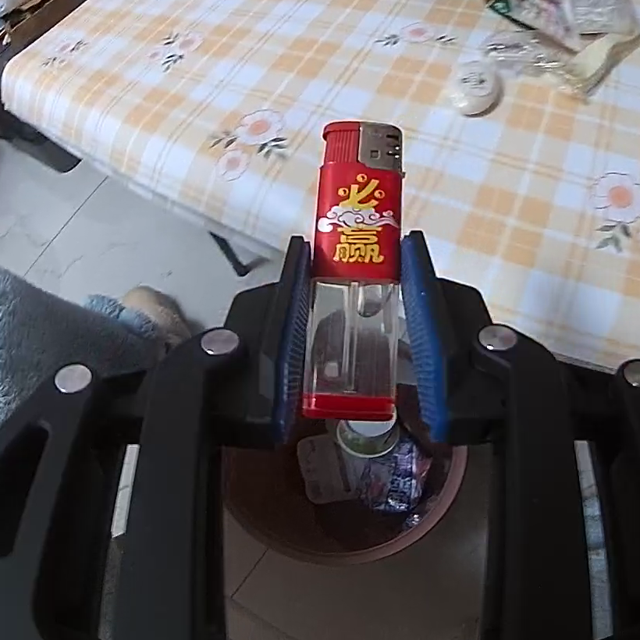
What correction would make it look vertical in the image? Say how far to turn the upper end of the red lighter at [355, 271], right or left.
Turn it left by 5°
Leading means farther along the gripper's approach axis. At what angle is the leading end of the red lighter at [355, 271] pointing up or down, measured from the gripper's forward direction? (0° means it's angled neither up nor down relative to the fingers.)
Up by 46°
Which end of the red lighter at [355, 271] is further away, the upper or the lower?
Upper
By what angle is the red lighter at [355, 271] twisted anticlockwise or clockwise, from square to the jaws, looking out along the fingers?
Clockwise by 6°
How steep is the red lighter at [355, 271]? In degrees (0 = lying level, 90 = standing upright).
13°
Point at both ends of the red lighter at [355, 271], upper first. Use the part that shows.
[367, 122] and [343, 419]
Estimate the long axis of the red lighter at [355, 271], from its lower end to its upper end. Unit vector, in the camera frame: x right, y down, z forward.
(0.10, -0.99, 0.11)
